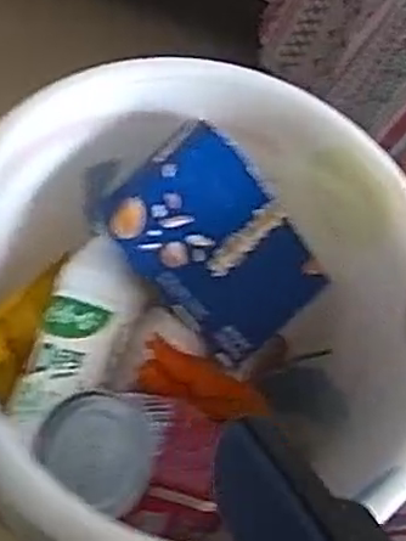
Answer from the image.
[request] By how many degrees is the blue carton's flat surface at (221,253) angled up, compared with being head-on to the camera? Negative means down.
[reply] -23
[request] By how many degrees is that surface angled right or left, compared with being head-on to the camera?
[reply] 18° right.
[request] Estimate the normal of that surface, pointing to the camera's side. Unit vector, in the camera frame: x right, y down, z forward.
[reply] [0.26, 0.40, -0.88]
